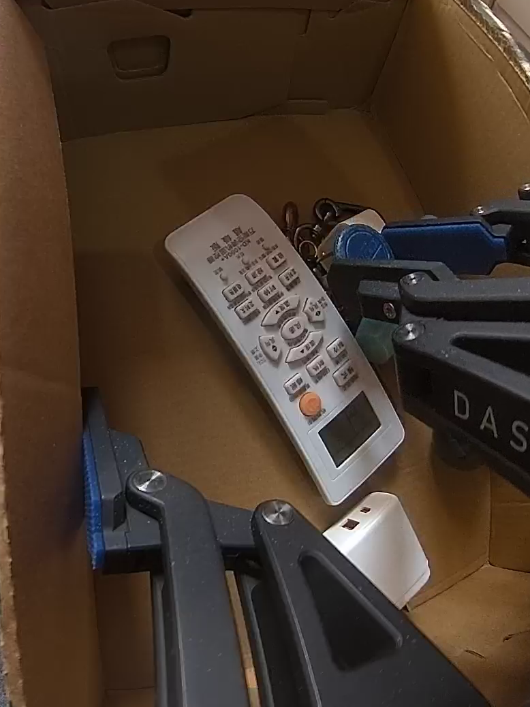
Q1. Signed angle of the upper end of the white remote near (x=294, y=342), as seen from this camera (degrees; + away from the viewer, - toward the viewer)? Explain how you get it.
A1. Ends: upper (x=201, y=209); lower (x=369, y=484)
Axis, lower to upper (right, down, forward): [-0.55, -0.83, -0.06]
Result: -6

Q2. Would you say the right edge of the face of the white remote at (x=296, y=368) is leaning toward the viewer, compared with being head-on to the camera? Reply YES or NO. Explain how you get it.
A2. Normal (right, down, forward): [0.32, -0.14, -0.94]
Result: NO

